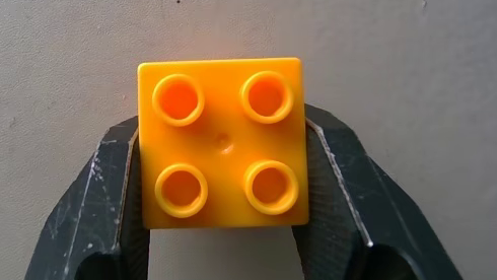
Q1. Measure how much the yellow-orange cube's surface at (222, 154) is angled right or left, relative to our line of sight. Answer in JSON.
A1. {"direction": "right", "degrees": 4}

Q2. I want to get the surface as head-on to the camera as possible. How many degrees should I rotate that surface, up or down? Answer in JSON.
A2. {"turn": "up", "degrees": 7}

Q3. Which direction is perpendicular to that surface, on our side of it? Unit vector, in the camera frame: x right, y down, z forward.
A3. [0.13, 0.09, -0.99]

